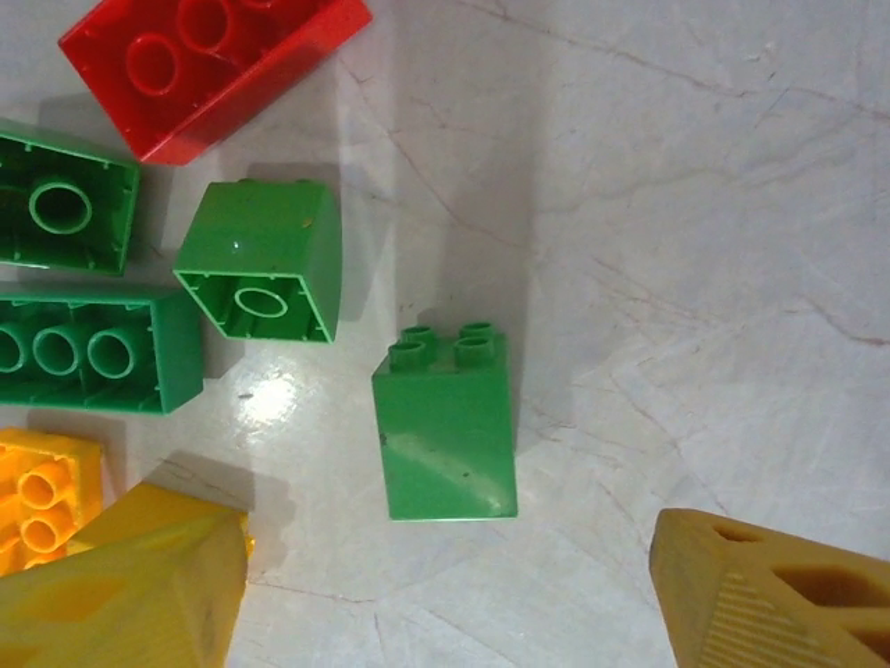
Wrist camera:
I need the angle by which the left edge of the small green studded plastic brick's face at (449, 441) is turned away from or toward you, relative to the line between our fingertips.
7 degrees away from me

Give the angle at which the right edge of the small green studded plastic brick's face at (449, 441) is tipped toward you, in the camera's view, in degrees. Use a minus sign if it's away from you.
7

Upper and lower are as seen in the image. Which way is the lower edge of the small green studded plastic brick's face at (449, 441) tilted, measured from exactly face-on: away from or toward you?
Away from me

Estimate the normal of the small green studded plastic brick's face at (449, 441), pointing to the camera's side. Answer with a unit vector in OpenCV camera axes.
(-0.11, 0.28, -0.95)

